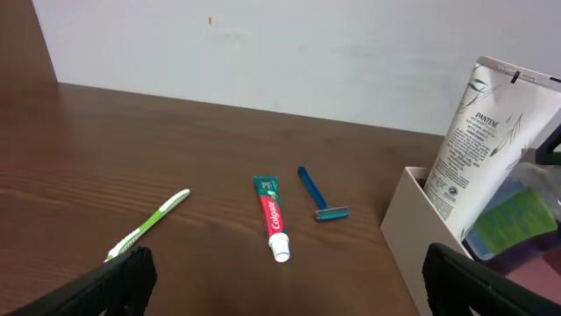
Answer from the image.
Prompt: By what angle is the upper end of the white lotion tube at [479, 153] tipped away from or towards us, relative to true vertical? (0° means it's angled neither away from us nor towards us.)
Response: 6 deg away

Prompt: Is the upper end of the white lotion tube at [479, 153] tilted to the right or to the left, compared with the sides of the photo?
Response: Right

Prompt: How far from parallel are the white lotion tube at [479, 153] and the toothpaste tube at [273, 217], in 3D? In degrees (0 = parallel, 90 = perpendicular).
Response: 87 deg

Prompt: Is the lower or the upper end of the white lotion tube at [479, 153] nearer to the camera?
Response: Upper

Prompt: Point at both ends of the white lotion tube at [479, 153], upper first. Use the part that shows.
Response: [530, 65] and [435, 227]

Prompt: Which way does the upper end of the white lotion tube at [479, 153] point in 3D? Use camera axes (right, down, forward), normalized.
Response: (0.19, -0.86, -0.47)

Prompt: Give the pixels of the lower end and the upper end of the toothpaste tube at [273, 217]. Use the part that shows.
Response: [282, 262] and [264, 174]

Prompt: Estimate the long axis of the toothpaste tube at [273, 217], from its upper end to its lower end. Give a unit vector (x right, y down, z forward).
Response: (0.16, 0.54, -0.83)

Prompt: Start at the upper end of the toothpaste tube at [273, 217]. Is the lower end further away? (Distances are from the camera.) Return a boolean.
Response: False

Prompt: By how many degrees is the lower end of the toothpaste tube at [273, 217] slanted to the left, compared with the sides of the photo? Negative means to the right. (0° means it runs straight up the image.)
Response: -11

